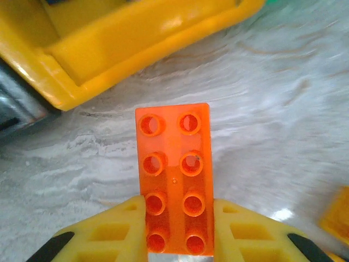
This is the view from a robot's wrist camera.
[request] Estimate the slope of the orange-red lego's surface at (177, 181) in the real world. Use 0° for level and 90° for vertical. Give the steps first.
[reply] Normal (right, down, forward): [-0.17, 0.01, -0.99]
Up: [0.00, -0.07, -1.00]
Result: 11°
